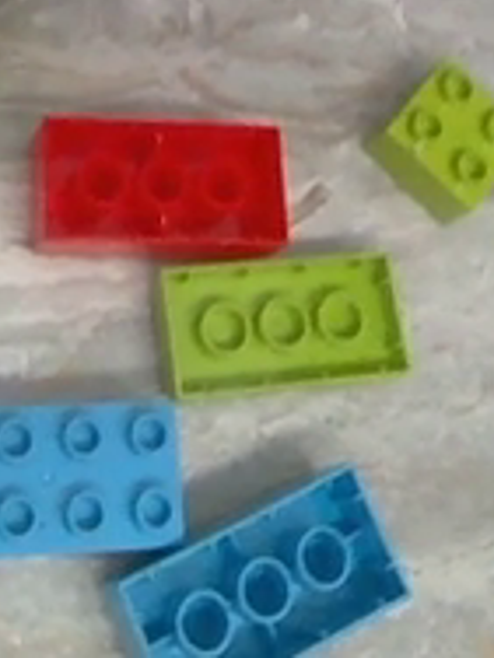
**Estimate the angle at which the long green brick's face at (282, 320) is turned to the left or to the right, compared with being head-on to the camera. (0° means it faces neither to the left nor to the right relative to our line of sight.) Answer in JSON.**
{"direction": "right", "degrees": 21}

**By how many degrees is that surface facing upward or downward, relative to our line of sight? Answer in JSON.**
{"direction": "up", "degrees": 5}

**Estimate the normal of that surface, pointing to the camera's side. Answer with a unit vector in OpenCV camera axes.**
(0.33, -0.07, -0.94)

